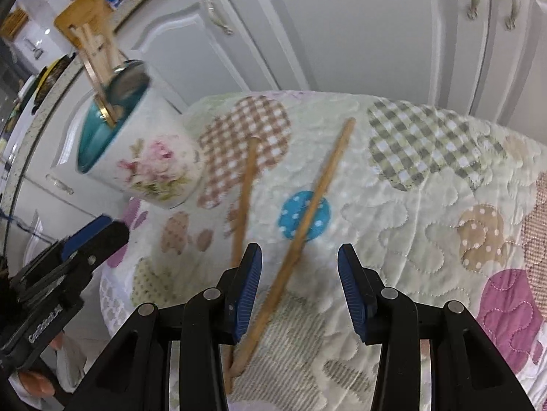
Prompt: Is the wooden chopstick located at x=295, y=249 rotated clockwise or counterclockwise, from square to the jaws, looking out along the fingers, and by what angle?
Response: 28 deg CW

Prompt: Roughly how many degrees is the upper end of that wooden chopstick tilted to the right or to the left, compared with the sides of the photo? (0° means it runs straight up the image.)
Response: 24 deg right

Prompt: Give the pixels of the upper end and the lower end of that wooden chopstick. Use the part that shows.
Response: x=351, y=117 and x=233, y=376

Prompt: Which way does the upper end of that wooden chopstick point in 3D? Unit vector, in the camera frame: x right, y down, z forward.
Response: [0.43, -0.89, 0.17]

